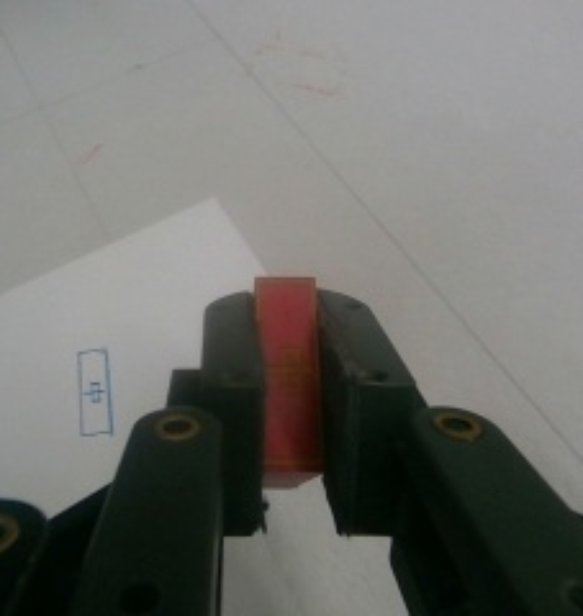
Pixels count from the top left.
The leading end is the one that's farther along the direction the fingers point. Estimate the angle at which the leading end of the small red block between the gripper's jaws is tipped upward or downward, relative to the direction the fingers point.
Upward by 46°
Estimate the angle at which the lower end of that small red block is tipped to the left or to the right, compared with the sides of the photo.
To the right by 2°
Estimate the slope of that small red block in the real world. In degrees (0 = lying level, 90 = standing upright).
3°
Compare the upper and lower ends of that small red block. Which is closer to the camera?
The lower end
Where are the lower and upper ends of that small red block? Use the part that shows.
(295, 486) and (288, 277)
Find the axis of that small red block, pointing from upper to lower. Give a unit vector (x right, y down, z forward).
(0.03, 0.90, -0.44)
